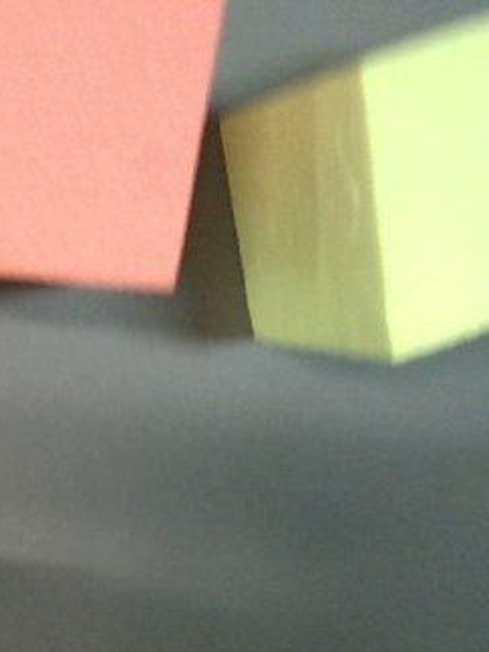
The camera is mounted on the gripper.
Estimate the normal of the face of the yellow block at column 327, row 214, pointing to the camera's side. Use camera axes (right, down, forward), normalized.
x=-0.86, y=0.24, z=-0.44
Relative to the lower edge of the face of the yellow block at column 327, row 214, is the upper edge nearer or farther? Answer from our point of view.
nearer
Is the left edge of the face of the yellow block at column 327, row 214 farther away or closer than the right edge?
farther away
